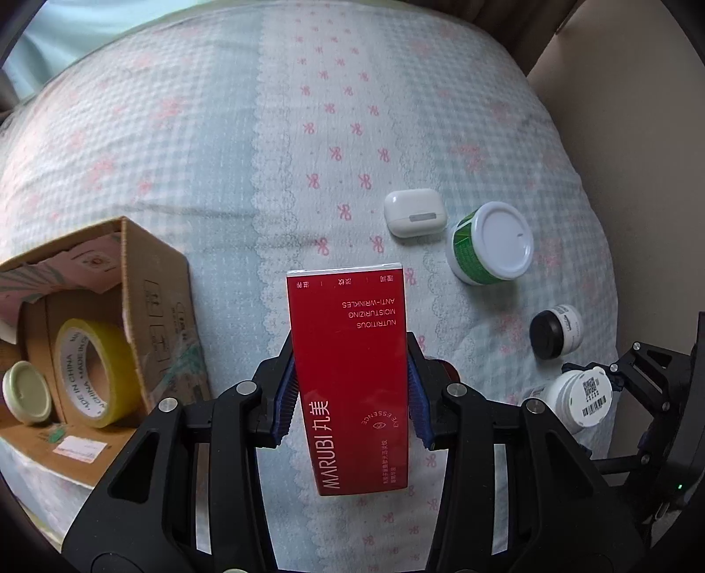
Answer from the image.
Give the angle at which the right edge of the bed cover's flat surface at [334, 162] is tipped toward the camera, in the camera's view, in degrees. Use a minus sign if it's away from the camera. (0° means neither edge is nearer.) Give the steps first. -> Normal (right, down, forward): [0.17, -0.11, -0.98]
Result: -7
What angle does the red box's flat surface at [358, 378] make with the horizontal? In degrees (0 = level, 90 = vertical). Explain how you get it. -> Normal (right, down, forward): [0.05, 0.01, -1.00]
Up: [0.17, -0.11, -0.98]
Result: 10°
